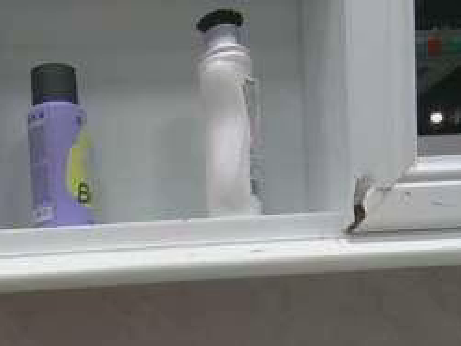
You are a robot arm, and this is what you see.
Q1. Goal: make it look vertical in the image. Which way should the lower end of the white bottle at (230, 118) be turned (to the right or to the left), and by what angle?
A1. Turn it 4° left.

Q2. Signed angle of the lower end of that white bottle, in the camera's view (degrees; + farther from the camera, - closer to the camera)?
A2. -20

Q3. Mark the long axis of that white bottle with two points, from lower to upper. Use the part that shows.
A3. (237, 216) and (222, 9)

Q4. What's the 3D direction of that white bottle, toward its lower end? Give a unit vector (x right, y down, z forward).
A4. x=0.09, y=0.96, z=-0.28

